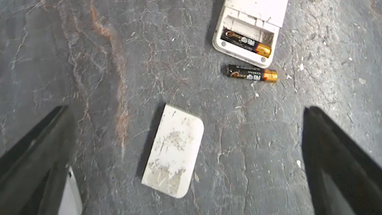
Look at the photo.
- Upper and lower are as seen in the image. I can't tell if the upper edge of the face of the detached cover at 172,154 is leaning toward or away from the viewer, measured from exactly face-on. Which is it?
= toward
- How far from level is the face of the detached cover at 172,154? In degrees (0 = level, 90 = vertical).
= 1 deg
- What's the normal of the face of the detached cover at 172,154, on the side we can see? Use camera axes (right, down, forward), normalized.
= (0.06, 0.11, -0.99)
